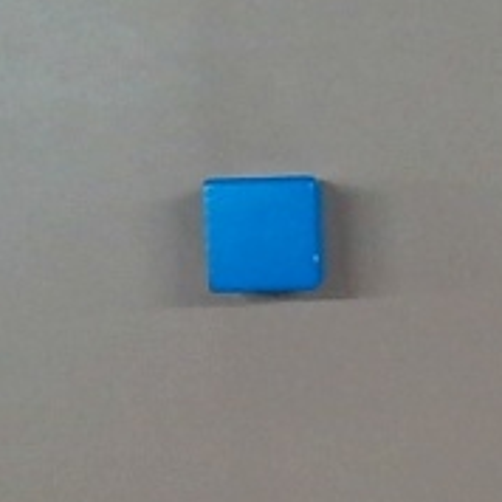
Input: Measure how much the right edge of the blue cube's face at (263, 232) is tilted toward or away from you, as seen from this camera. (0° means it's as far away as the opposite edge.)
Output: 6° toward
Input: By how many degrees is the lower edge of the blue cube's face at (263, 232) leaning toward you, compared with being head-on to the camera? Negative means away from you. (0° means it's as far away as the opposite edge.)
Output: -2
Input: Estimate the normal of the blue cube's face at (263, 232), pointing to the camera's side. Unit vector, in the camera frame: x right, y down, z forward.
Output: (-0.12, 0.05, -0.99)
